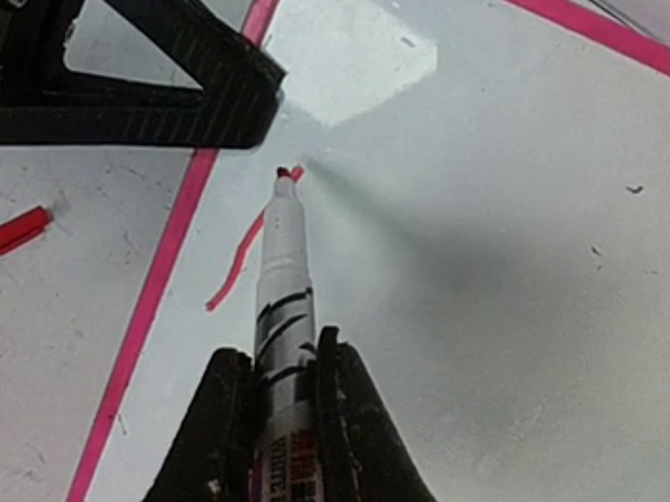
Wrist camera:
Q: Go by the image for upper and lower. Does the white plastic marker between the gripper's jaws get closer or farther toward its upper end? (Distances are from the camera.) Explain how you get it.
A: Ends: upper (281, 169); lower (289, 501)
Axis, lower to upper (right, down, forward): (-0.08, -0.61, 0.78)
Result: farther
